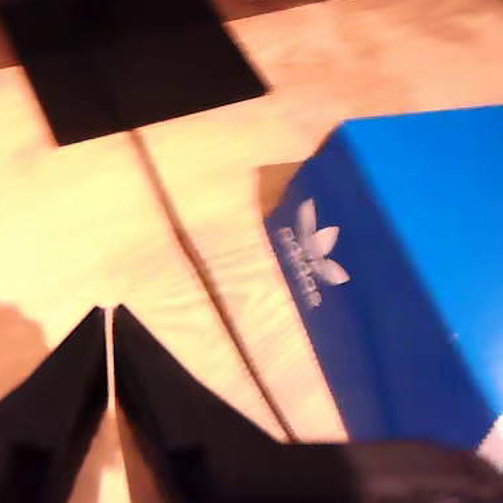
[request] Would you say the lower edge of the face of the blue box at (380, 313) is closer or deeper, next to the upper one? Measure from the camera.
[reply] deeper
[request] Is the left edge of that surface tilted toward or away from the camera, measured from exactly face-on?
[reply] away
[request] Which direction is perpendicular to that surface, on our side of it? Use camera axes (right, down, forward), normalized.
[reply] x=-0.89, y=0.13, z=-0.43
